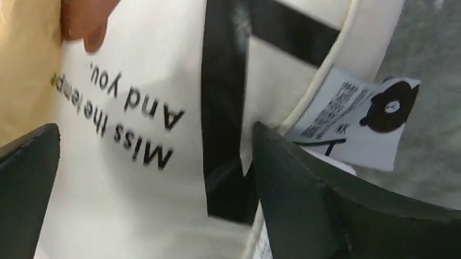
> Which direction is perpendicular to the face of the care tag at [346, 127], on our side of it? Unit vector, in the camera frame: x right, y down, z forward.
(0.22, 0.58, -0.78)
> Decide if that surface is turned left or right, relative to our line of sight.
right
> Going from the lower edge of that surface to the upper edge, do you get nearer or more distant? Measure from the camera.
nearer
